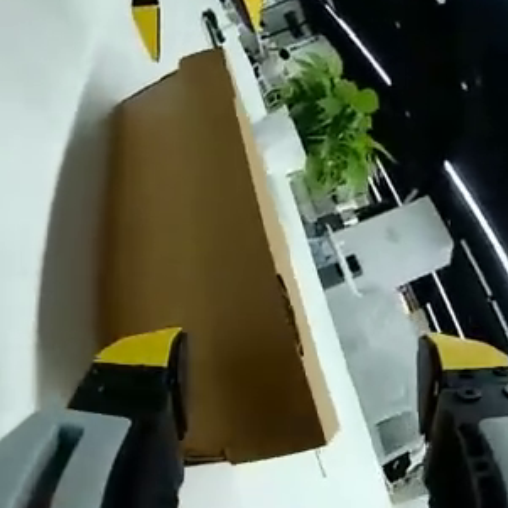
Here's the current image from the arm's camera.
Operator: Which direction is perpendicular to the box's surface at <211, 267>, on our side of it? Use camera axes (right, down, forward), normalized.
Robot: x=-0.42, y=-0.36, z=-0.83
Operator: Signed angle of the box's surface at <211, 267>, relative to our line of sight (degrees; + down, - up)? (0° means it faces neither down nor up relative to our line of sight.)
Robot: -23
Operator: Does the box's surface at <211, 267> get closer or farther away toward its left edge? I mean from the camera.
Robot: Farther away
